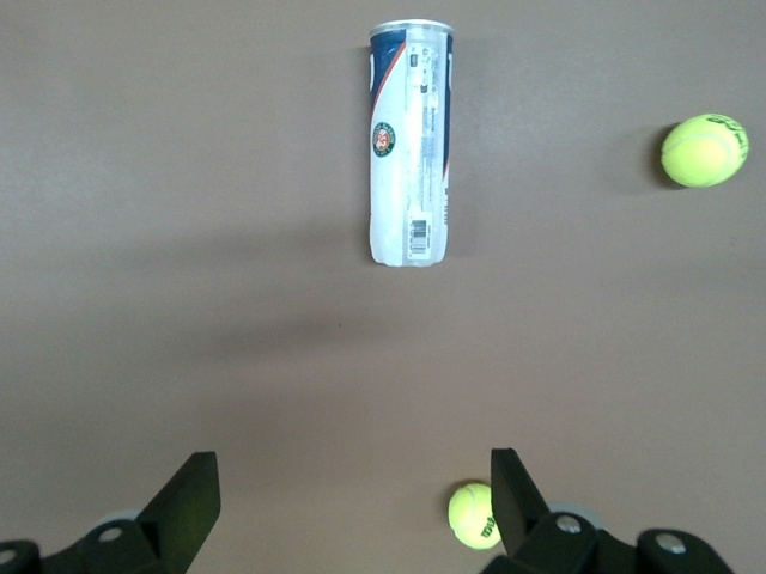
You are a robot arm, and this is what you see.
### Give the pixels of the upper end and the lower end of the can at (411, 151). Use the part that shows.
(413, 19) and (408, 266)

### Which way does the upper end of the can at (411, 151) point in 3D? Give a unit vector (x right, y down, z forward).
[0.01, -0.97, -0.24]

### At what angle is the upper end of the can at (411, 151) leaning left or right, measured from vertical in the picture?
1 degree right.

